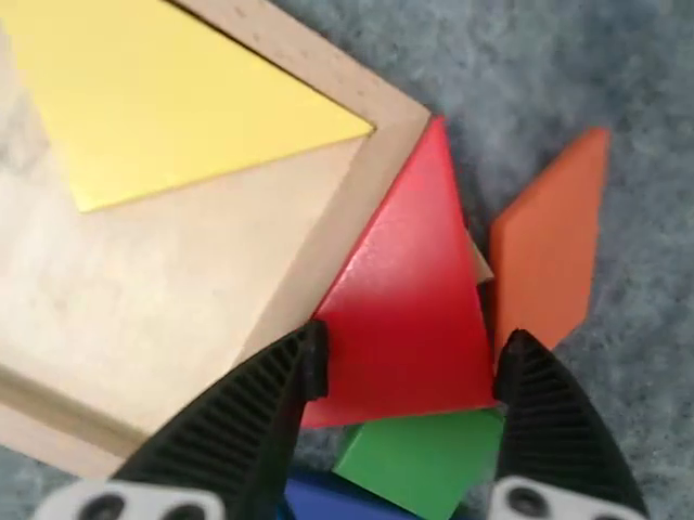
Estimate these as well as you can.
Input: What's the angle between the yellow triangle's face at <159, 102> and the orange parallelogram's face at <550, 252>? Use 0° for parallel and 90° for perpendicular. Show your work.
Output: Normal (right, down, forward): (0.08, 0.25, -0.97)
Other normal: (0.11, 0.21, -0.97)
Result: 3°
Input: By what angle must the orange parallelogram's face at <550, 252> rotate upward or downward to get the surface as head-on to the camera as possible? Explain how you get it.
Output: Normal (right, down, forward): (0.11, 0.21, -0.97)
Result: Turn it upward by 13°
